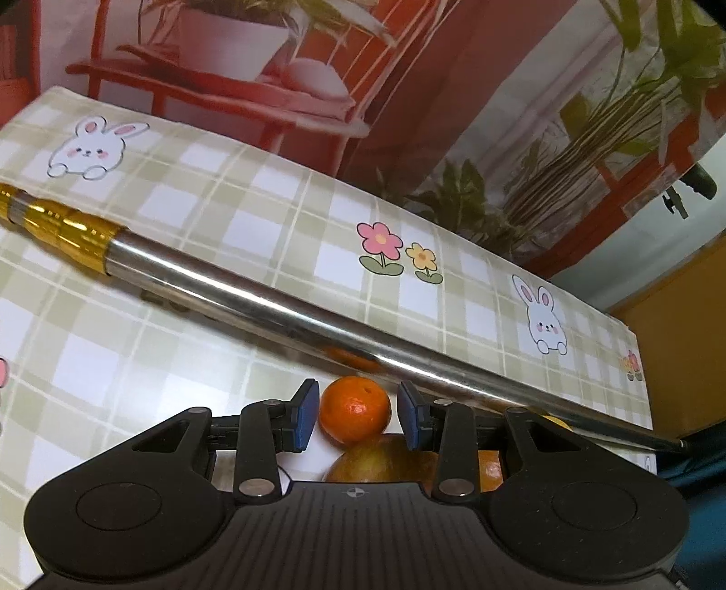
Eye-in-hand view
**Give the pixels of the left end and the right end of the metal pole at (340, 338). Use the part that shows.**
(5, 199) and (685, 448)

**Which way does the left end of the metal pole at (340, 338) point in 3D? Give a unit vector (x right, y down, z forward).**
(-0.89, -0.36, -0.26)

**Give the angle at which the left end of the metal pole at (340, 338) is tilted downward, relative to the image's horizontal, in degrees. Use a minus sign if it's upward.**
-20

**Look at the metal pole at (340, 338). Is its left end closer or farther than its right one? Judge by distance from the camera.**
Closer

